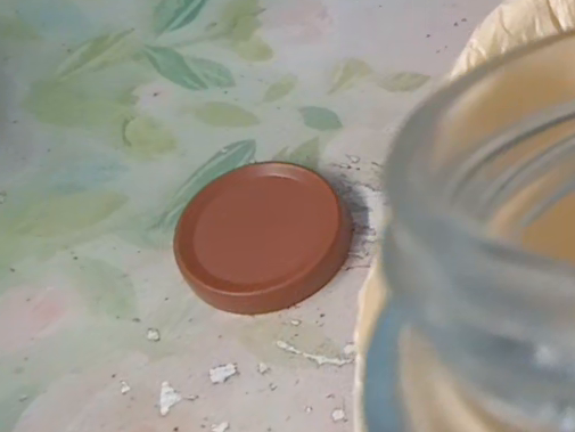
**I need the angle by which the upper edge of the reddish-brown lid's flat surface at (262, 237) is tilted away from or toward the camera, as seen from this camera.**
26° away from the camera

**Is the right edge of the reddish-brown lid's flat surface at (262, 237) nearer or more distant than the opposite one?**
Nearer

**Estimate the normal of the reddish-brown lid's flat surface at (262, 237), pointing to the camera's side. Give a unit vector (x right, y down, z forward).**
(-0.28, -0.44, -0.85)

